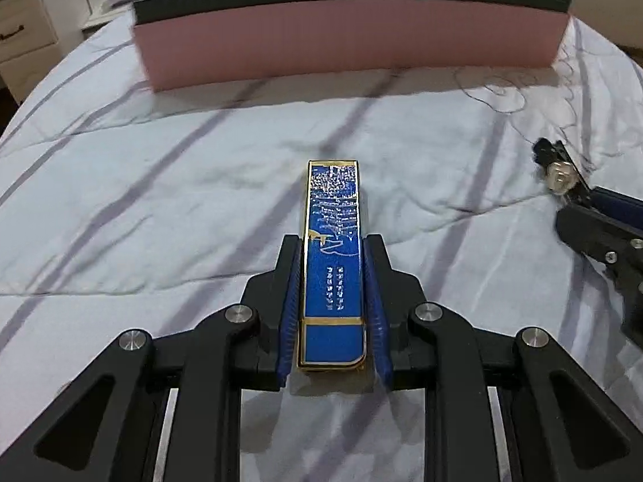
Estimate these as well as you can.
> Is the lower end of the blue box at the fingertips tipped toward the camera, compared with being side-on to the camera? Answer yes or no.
yes
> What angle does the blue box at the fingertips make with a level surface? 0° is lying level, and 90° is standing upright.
6 deg
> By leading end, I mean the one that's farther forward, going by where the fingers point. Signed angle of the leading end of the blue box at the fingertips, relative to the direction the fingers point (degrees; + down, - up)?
-38
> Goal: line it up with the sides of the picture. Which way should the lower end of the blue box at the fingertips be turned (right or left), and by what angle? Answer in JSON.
{"turn": "none", "degrees": 0}
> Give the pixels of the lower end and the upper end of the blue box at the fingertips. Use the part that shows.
x=333, y=369 and x=332, y=160
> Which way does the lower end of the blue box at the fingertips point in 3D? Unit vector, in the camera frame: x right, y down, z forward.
x=-0.01, y=0.92, z=-0.39
